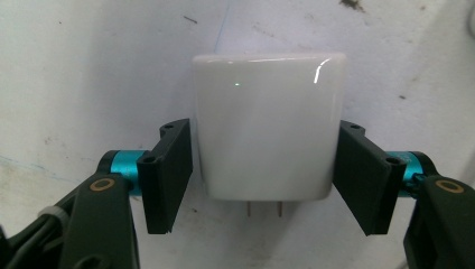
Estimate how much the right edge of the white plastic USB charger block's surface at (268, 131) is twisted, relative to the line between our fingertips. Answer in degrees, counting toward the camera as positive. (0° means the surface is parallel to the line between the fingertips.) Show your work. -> Normal (right, down, forward): [-0.05, 0.34, -0.94]
Line between the fingertips: [1.00, 0.00, 0.00]
Result: 3
